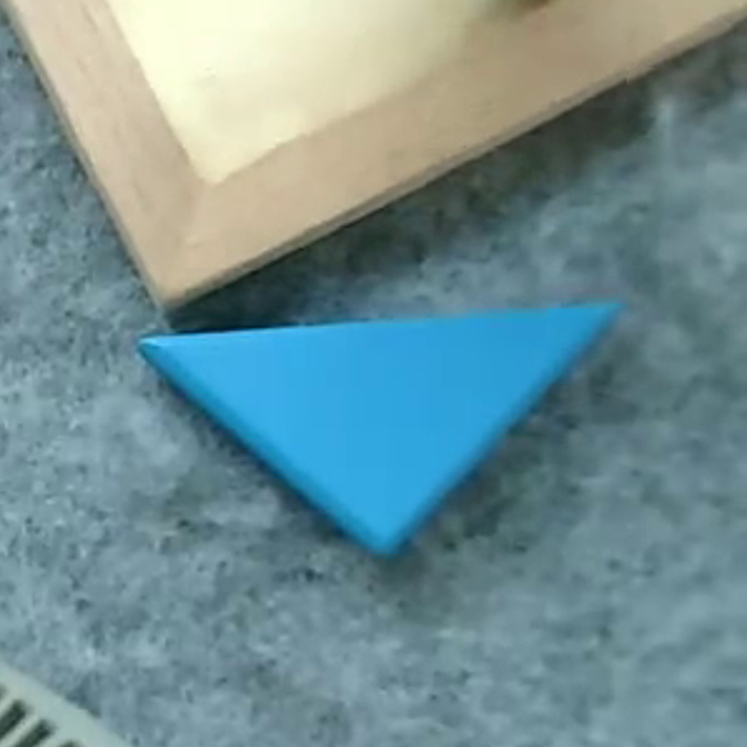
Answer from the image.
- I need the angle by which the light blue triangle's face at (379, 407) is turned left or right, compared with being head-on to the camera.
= right by 9 deg
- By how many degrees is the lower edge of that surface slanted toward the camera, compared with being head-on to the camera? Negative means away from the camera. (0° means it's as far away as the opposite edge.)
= 6
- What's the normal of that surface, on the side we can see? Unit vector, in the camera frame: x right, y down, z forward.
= (0.15, -0.14, -0.98)
